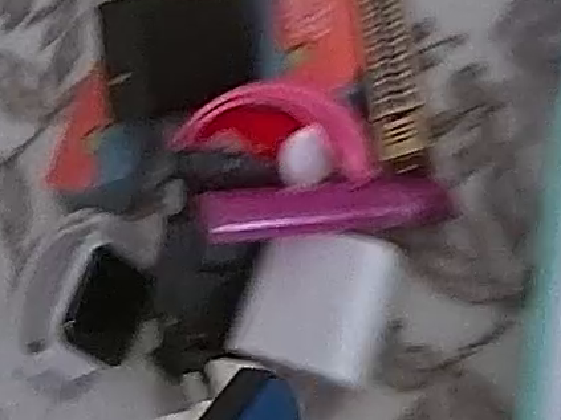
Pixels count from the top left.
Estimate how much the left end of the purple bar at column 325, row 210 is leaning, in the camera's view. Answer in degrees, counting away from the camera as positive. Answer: -20
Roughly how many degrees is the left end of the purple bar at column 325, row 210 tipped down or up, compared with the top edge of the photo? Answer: 4 degrees down.
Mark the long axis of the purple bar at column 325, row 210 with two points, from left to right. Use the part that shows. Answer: column 198, row 219 and column 453, row 201
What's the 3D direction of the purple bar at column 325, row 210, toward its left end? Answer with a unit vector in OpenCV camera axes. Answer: x=-0.96, y=0.07, z=-0.29
